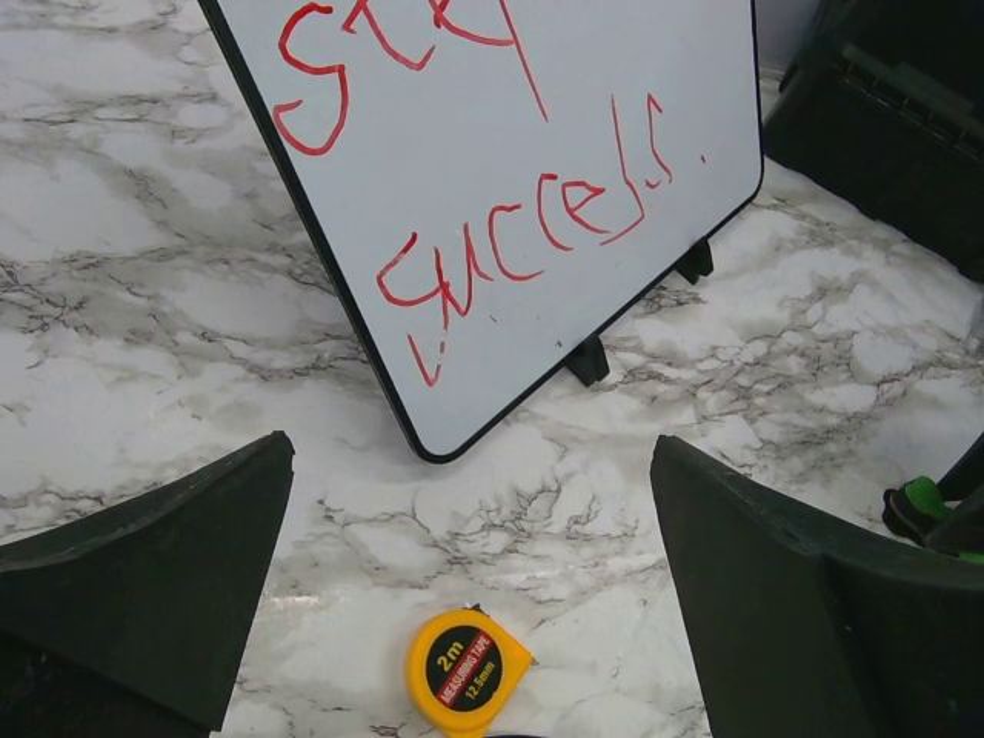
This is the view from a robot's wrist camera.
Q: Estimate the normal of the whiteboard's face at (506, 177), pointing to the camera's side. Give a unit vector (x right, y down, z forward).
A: (0.67, 0.20, -0.71)
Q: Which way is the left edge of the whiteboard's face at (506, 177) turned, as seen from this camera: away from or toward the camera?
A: toward the camera
